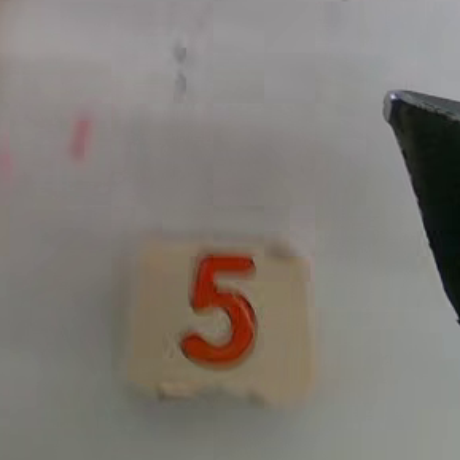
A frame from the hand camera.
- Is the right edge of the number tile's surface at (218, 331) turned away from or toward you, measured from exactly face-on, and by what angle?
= toward me by 1 degree
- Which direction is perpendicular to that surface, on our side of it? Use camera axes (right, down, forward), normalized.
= x=0.01, y=-0.25, z=-0.97
